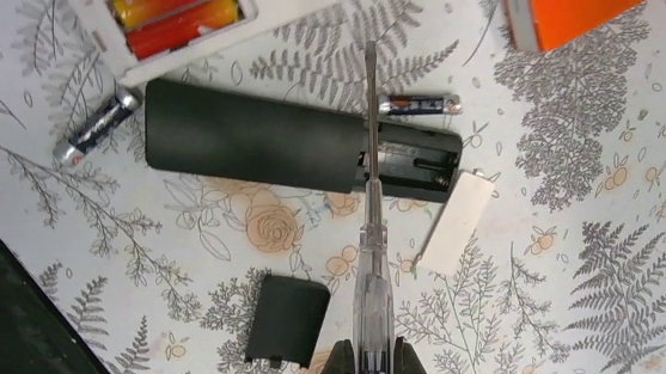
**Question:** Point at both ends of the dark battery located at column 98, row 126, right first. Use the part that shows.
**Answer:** column 136, row 91 and column 60, row 162

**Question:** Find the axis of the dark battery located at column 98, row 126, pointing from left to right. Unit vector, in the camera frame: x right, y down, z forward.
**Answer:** (0.76, -0.65, -0.01)

